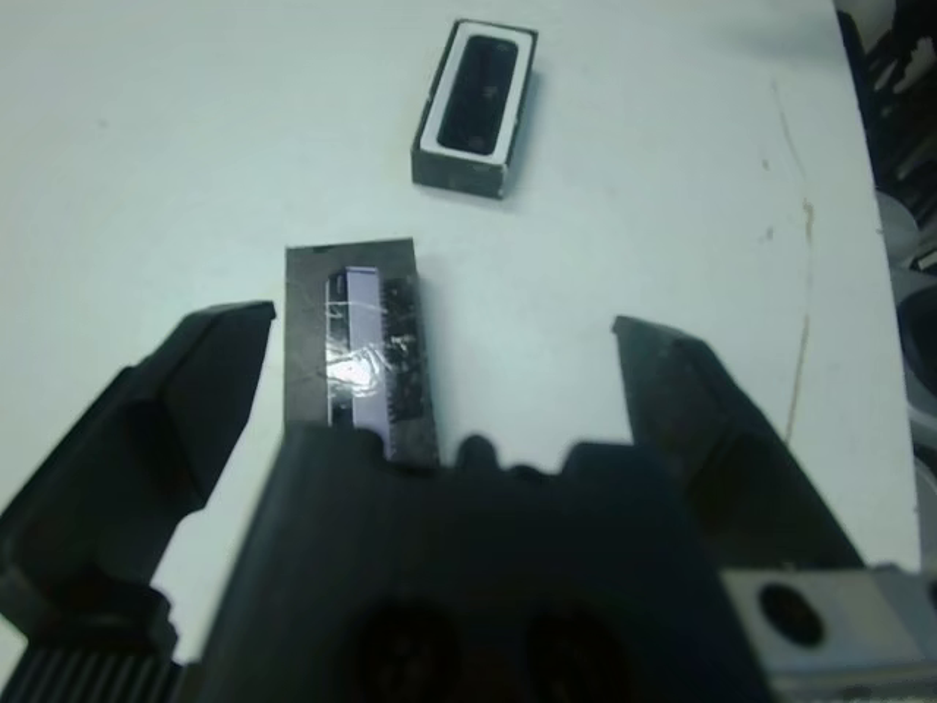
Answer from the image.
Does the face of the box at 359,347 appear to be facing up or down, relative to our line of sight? Up.
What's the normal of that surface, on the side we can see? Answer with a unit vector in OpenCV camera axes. x=0.04, y=-0.37, z=-0.93
